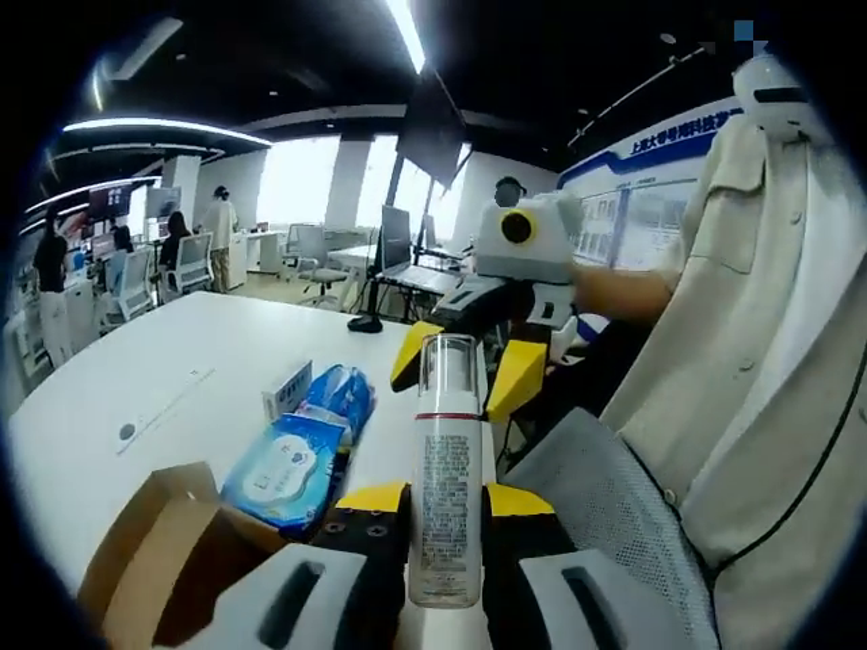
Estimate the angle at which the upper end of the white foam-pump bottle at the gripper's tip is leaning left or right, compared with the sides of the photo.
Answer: Right by 2°
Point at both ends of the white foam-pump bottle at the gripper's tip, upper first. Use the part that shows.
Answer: (x=451, y=335) and (x=440, y=607)
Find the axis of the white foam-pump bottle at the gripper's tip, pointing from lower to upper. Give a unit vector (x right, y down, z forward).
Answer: x=0.06, y=-0.84, z=0.54
